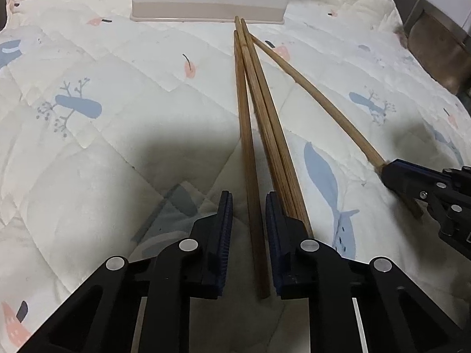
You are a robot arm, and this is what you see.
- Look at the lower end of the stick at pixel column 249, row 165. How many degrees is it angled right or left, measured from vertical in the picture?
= 6° right
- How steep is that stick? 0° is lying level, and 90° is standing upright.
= 1°
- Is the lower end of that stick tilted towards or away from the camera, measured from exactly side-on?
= towards the camera
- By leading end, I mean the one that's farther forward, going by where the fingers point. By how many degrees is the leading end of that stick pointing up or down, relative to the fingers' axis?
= 38° up
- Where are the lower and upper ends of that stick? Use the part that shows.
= column 263, row 299 and column 235, row 30
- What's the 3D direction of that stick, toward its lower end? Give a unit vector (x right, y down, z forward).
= (0.06, 0.89, -0.46)
